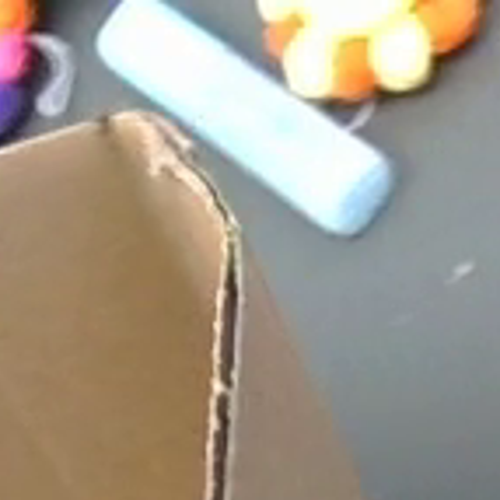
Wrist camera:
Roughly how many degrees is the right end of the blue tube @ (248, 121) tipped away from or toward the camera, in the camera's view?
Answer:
52 degrees toward
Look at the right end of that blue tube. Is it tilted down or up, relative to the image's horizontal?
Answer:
Down
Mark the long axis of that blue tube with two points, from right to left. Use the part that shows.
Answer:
(384, 204) and (100, 31)
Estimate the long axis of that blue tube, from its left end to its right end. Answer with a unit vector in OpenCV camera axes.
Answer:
(0.56, 0.34, -0.75)
